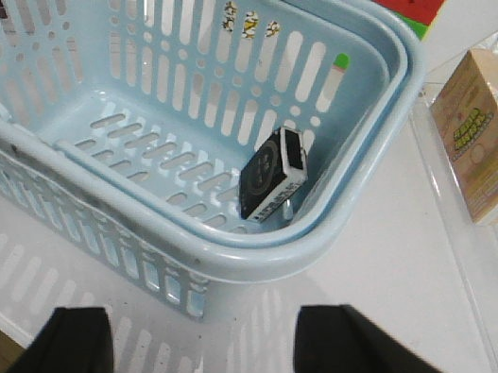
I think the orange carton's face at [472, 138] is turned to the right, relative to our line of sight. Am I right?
no
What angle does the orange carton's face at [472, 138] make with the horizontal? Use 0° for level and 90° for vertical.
90°
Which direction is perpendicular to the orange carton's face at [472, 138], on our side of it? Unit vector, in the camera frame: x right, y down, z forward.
x=-0.98, y=-0.05, z=-0.19
